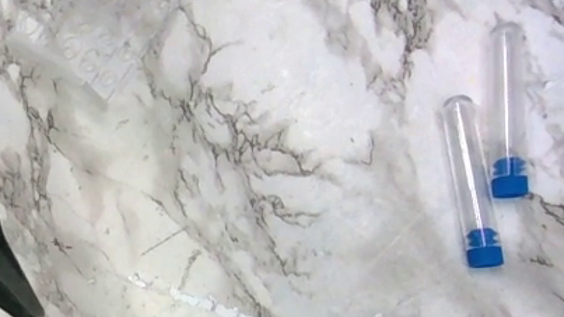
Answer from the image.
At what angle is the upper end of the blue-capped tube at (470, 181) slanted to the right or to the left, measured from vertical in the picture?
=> left by 10 degrees
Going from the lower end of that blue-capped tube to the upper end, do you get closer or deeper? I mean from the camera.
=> deeper
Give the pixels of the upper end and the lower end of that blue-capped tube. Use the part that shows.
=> (455, 96) and (485, 267)
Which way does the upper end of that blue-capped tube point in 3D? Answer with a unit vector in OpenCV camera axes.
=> x=-0.13, y=-0.93, z=0.34
